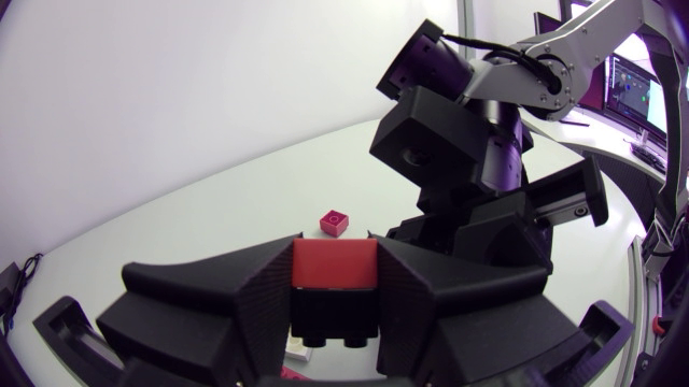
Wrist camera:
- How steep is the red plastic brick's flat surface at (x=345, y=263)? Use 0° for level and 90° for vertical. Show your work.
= Normal (right, down, forward): (0.02, -0.17, -0.98)
Up: (-0.06, -0.83, -0.55)
Result: 47 deg
